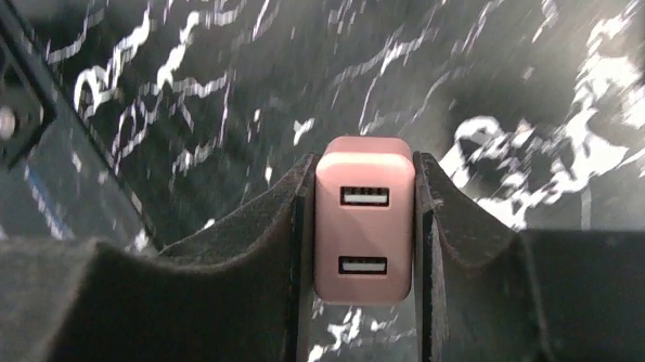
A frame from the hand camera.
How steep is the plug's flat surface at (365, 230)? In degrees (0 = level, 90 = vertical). 20°
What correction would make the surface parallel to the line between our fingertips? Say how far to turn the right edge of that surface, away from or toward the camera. Turn it away from the camera by 2°
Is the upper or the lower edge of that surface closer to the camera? Upper
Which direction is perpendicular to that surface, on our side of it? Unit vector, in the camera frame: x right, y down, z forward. x=-0.16, y=0.22, z=-0.96
